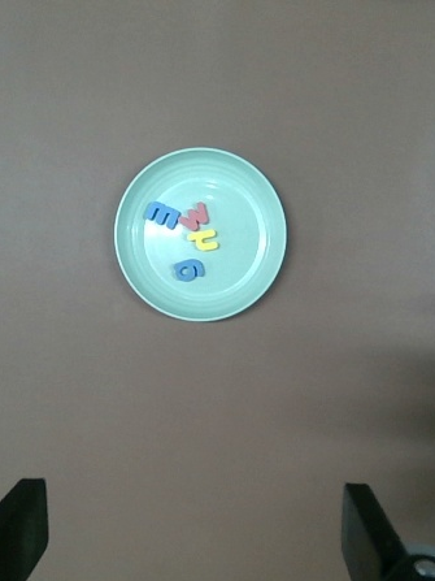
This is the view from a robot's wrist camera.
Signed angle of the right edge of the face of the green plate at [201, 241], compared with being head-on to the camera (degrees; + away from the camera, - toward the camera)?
-4
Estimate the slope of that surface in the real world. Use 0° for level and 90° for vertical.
0 degrees
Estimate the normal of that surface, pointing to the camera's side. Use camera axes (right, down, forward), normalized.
[-0.03, 0.03, -1.00]
